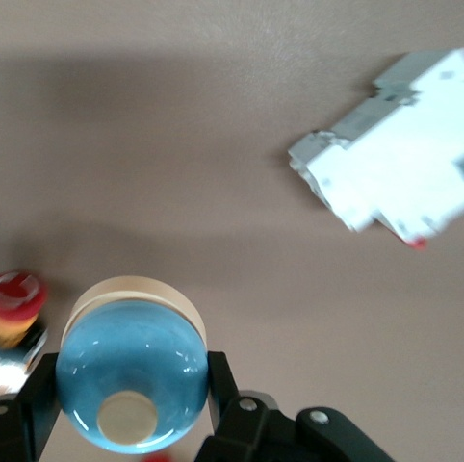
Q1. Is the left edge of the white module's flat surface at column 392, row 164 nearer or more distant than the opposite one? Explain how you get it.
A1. Normal (right, down, forward): [0.12, 0.40, -0.91]
Result: nearer

